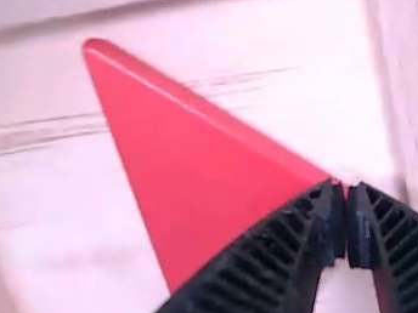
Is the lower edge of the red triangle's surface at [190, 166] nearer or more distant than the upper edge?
more distant

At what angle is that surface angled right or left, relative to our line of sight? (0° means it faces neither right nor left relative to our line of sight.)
left by 14 degrees

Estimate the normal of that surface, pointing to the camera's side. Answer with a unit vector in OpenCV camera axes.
(-0.20, 0.43, -0.88)

